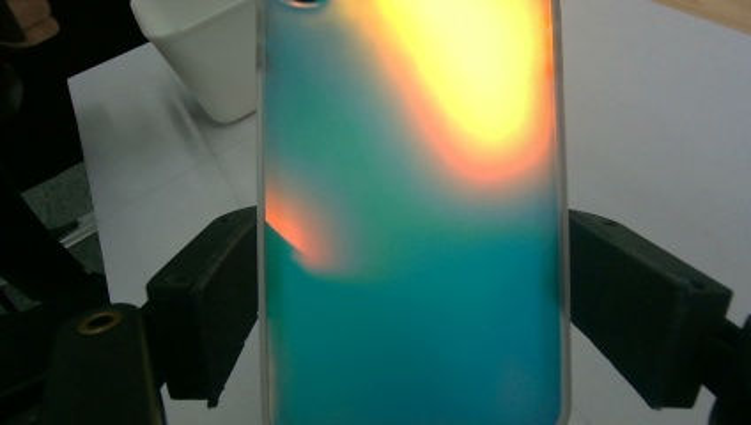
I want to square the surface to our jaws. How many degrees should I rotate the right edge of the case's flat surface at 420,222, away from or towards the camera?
Turn it 3° towards the camera
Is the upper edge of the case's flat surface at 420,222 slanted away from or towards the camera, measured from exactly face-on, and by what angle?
1° away
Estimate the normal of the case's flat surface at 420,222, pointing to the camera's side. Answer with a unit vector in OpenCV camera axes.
(0.05, -0.05, -1.00)
